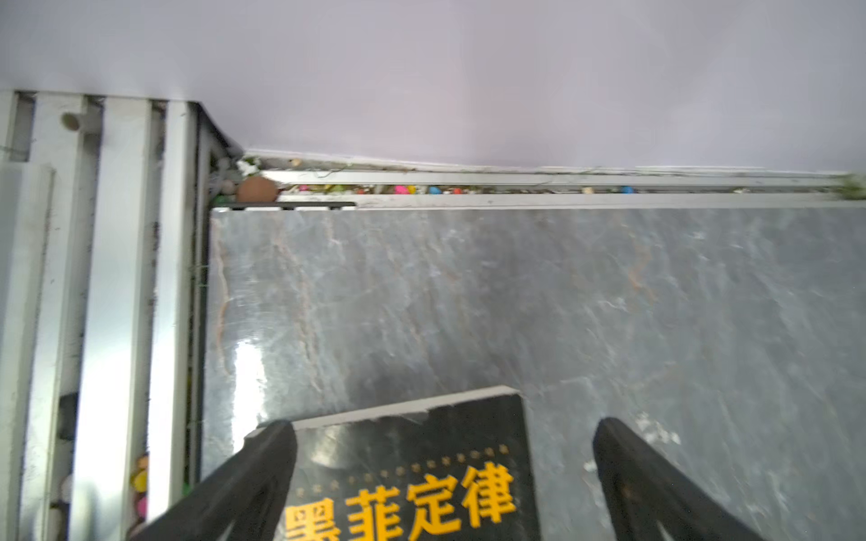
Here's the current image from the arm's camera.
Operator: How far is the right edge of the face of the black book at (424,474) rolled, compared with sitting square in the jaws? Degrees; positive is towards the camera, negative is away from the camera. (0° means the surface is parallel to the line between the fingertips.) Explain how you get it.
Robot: Normal (right, down, forward): x=0.16, y=-0.13, z=-0.98
Line between the fingertips: x=1.00, y=0.00, z=0.00
Result: -9
